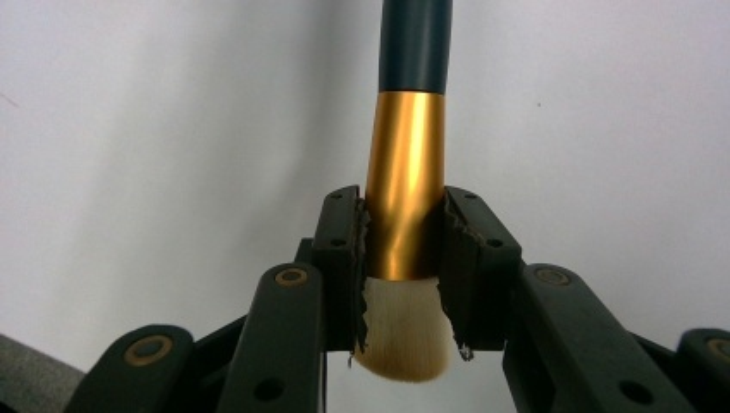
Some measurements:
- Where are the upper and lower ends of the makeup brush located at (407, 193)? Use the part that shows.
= (417, 0) and (398, 379)
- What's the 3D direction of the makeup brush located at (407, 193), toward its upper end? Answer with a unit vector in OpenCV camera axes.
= (0.05, -1.00, -0.03)
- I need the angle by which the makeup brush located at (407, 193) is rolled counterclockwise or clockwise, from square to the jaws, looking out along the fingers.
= clockwise by 3°
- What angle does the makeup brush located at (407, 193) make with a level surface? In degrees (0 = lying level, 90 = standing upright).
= 12°
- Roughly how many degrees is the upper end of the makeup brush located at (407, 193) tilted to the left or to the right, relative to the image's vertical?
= to the right by 3°
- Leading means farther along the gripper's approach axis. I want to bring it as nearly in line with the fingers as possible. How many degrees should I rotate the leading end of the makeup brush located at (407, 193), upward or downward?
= turn it downward by 74°
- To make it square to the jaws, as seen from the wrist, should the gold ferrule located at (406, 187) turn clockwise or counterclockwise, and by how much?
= turn it counterclockwise by 2°
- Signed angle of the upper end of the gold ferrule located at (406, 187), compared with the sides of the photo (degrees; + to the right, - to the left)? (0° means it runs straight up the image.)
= 2
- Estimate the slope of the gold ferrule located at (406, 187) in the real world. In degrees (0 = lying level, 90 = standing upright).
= 13°
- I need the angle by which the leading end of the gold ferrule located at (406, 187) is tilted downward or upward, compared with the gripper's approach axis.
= upward by 73°
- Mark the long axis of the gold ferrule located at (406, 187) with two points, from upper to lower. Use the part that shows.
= (408, 91) and (403, 280)
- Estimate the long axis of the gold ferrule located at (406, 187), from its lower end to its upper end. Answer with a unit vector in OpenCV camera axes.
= (0.03, -1.00, -0.01)
